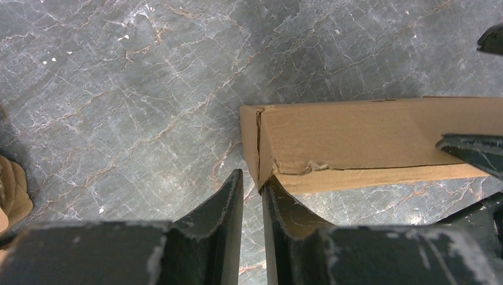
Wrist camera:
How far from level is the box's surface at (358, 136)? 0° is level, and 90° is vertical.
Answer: 50 deg.
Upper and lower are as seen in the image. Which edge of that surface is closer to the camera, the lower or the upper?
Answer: Lower.
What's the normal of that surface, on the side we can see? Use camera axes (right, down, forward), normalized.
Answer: [0.05, -0.69, -0.72]
